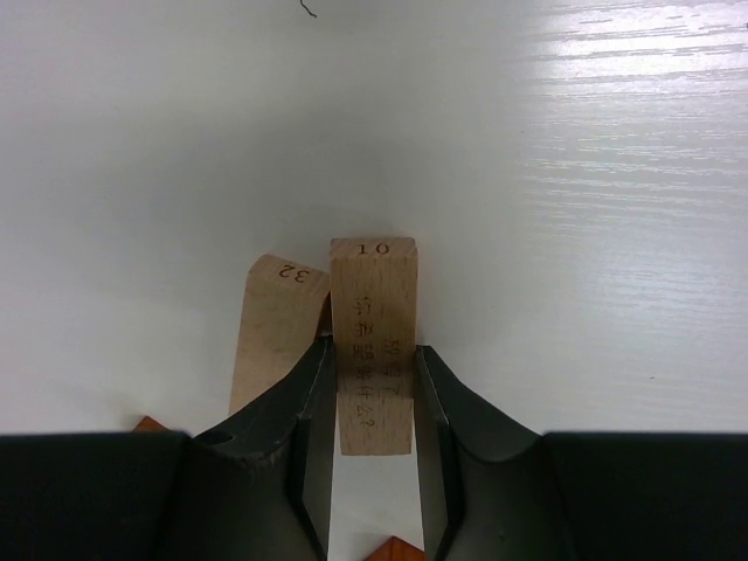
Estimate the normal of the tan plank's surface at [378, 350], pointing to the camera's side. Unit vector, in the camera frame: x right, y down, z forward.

[-0.03, 0.42, -0.91]

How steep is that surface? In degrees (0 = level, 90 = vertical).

10°

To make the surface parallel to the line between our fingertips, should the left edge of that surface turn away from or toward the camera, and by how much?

turn it 1° toward the camera

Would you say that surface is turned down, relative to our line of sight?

yes

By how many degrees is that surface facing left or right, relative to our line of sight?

2° left

